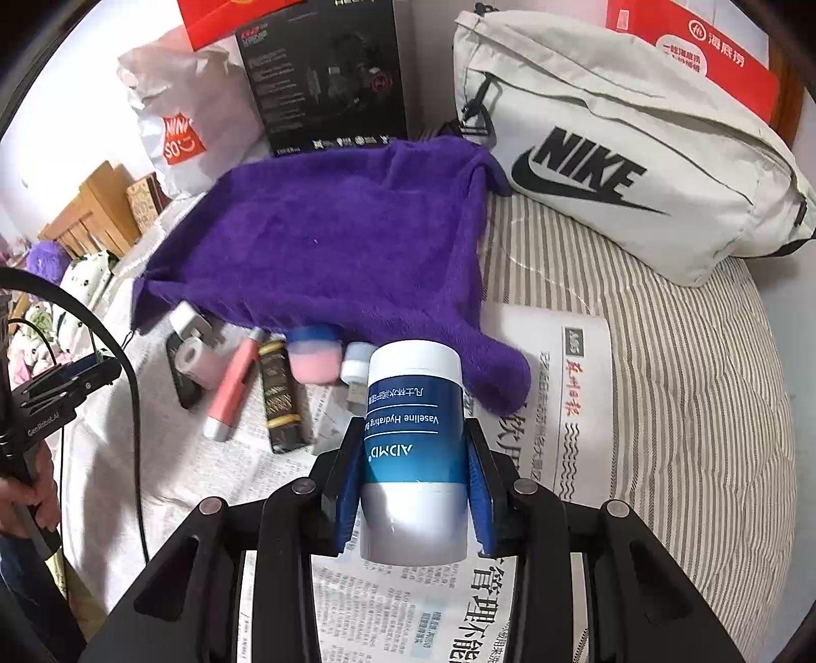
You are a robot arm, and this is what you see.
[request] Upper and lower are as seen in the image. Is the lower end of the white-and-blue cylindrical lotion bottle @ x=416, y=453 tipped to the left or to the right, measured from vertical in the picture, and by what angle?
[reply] Right by 2 degrees
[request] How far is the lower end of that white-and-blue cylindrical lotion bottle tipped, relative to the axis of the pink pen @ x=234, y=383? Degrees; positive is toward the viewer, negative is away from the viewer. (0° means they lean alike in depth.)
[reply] 0
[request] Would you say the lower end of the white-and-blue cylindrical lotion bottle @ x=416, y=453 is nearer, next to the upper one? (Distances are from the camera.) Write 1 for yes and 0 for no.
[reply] 1
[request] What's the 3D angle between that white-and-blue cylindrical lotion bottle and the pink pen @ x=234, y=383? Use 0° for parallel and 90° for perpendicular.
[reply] 14 degrees
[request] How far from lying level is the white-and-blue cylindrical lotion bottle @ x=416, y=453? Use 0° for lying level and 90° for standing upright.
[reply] 3 degrees
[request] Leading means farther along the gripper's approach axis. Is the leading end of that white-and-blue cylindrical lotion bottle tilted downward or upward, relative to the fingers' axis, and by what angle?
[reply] Up by 48 degrees
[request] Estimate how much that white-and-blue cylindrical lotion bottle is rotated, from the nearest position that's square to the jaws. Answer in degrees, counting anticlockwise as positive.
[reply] 3
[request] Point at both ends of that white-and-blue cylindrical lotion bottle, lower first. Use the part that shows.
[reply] x=420, y=565 and x=412, y=340
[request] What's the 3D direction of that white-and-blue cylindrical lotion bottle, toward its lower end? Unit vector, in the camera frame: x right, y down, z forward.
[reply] [0.02, 0.86, -0.50]
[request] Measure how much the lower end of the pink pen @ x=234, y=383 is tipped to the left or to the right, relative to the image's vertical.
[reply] Left by 22 degrees
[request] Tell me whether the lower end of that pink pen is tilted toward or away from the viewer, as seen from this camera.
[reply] Toward
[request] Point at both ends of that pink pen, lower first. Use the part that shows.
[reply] x=213, y=440 and x=258, y=327
